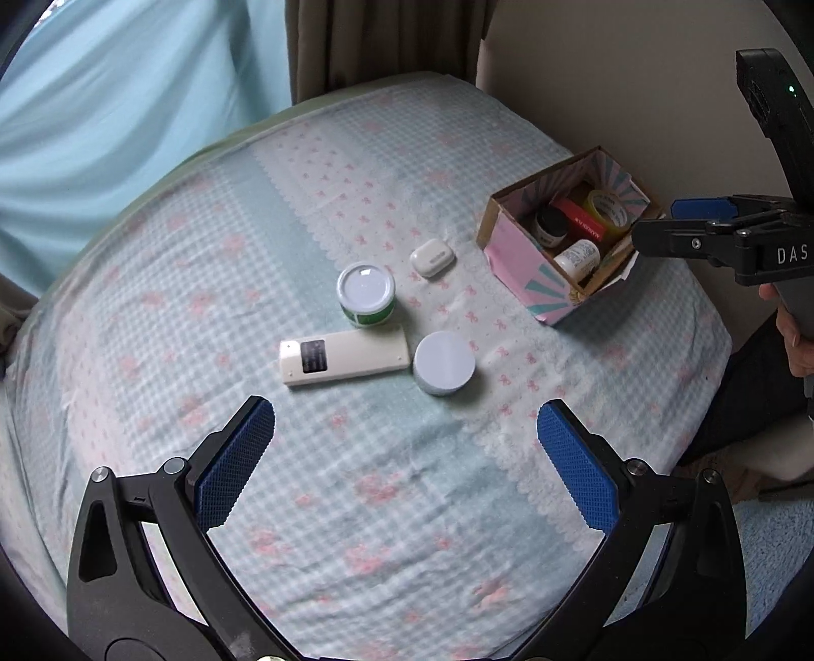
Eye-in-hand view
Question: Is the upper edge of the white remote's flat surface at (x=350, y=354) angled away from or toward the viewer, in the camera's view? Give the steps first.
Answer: Normal (right, down, forward): [0.08, -0.35, -0.93]
Result: away from the viewer

